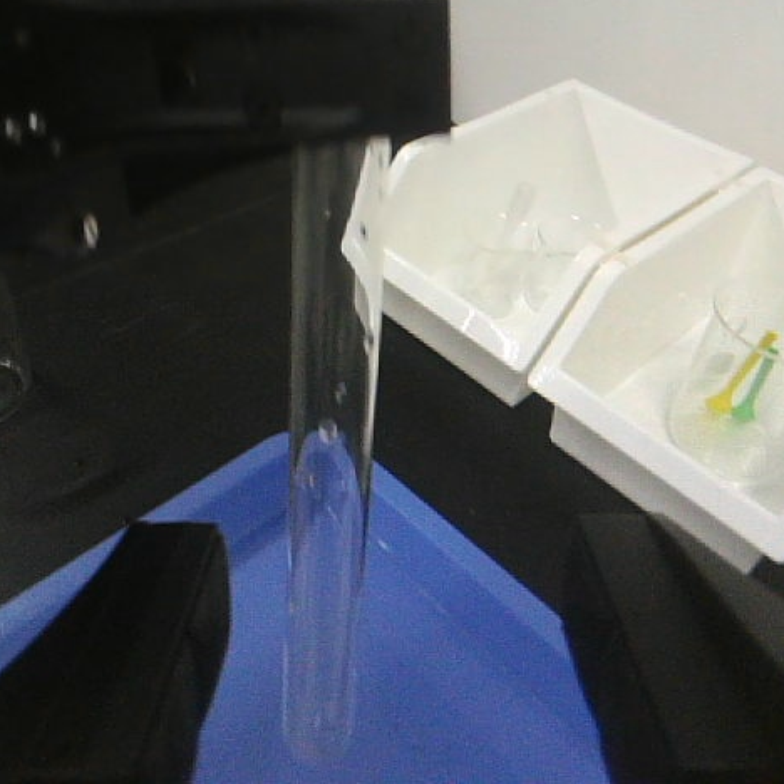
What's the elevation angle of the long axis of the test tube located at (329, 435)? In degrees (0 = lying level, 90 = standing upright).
82 deg
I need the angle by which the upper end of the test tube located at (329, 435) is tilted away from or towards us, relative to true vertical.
away from us by 8 deg
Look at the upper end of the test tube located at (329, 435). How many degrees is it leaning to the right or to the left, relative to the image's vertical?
to the right by 2 deg
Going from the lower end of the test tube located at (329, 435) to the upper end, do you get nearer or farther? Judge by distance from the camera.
nearer
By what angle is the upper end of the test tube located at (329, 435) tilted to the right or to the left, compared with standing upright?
0 deg
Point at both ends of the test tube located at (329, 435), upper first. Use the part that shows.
(341, 137) and (317, 759)
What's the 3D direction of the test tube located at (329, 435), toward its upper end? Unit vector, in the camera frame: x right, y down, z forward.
x=0.07, y=-0.81, z=-0.59
